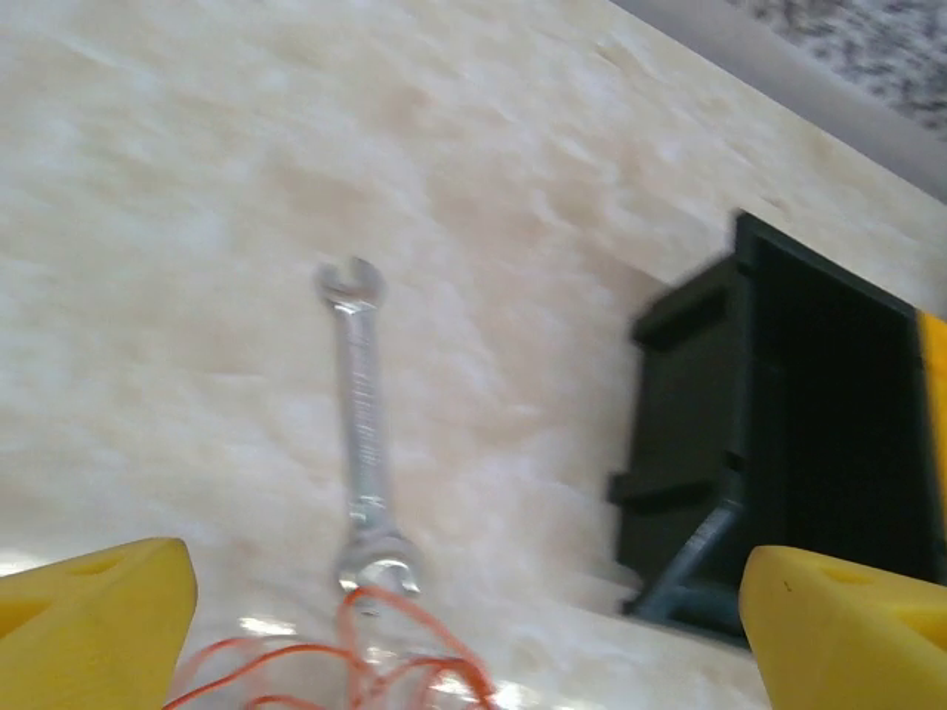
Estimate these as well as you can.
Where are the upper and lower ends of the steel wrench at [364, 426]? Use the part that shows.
[348, 259] and [382, 600]
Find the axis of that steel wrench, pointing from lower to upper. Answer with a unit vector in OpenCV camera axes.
[-0.15, -0.93, 0.32]
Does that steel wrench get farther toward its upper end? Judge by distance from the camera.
yes
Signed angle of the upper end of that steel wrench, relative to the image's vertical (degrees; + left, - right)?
6
